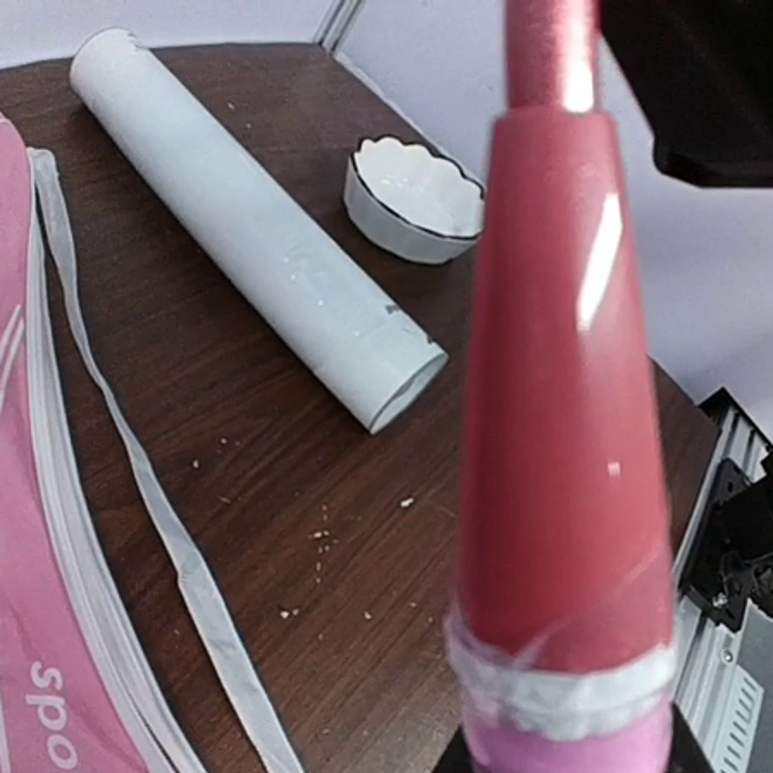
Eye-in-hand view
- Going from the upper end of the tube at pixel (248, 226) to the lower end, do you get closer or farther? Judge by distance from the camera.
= Closer
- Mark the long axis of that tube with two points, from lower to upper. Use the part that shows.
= (410, 403) and (92, 38)
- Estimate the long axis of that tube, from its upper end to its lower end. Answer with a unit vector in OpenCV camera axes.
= (0.68, 0.71, -0.19)
